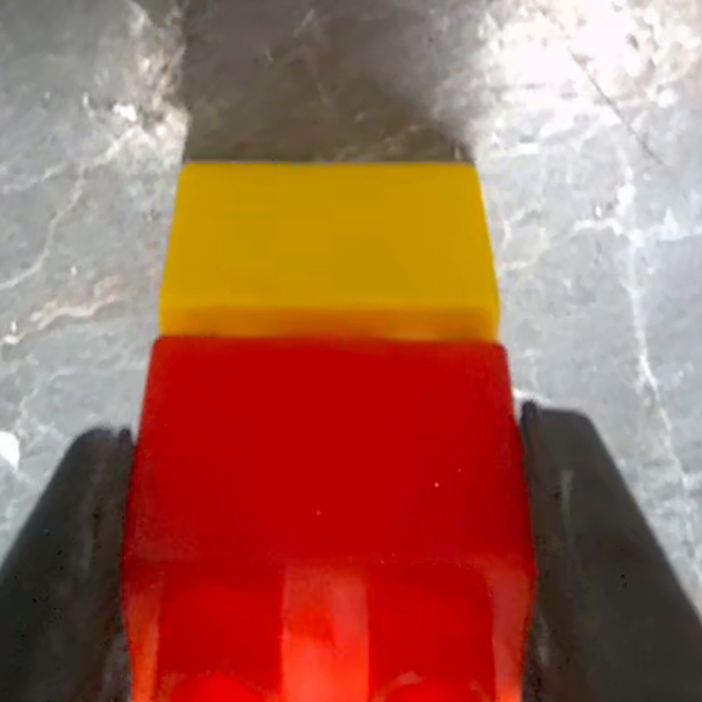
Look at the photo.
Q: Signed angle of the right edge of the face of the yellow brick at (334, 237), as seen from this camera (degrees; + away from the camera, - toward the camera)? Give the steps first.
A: Normal (right, down, forward): [-0.01, -0.69, -0.72]
Result: -2
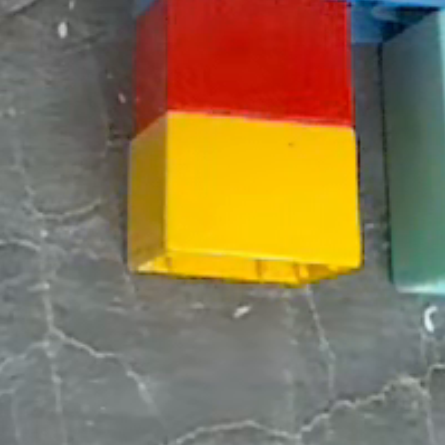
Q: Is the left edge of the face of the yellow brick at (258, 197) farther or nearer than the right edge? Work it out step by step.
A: Normal (right, down, forward): [0.26, -0.08, -0.96]
Result: nearer
